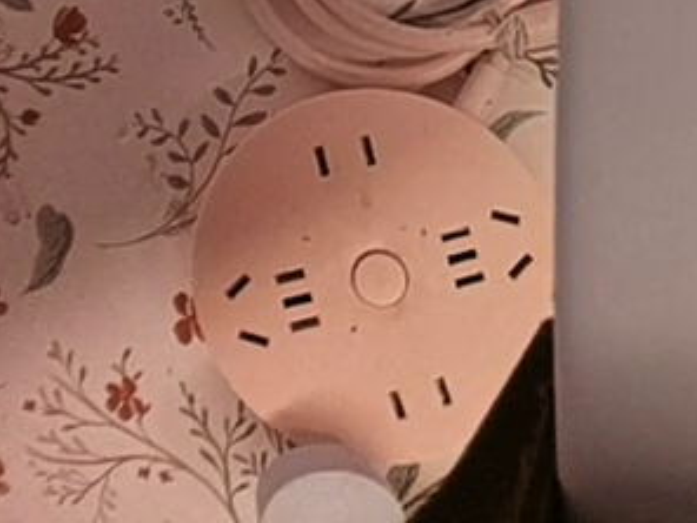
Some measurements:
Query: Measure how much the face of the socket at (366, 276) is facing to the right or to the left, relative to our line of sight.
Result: 0°
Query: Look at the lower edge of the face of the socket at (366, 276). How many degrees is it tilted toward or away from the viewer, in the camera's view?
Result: away by 4°
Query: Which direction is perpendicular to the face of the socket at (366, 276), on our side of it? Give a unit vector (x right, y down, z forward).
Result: (-0.02, 0.05, -1.00)
